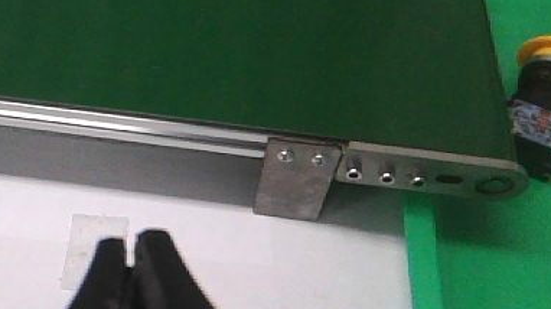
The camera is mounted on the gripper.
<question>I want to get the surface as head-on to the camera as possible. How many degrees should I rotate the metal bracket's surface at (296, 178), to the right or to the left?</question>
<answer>turn it right by 4 degrees</answer>
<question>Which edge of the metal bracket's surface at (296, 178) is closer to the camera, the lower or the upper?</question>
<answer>upper</answer>
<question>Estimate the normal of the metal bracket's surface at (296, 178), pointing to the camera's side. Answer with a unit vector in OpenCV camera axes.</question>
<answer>[-0.05, 0.81, -0.58]</answer>
